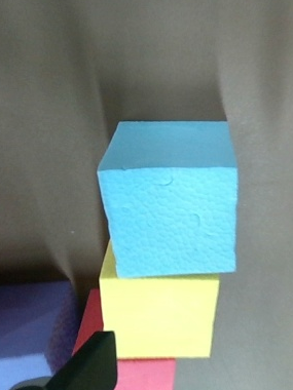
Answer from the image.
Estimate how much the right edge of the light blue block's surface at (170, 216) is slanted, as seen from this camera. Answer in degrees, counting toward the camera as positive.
4

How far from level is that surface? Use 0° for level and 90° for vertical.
2 degrees

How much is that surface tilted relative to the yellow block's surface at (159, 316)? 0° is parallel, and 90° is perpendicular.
2 degrees

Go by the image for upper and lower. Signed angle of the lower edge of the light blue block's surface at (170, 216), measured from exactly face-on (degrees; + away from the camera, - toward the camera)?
31

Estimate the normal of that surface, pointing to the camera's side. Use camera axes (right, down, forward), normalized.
[-0.10, 0.47, -0.87]

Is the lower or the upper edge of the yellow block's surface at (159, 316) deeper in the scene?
lower

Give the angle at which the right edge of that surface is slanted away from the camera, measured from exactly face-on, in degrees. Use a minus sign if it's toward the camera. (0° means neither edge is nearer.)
-4

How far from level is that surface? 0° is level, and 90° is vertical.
1 degree

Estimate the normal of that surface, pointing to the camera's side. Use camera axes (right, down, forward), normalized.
[-0.10, 0.50, -0.86]

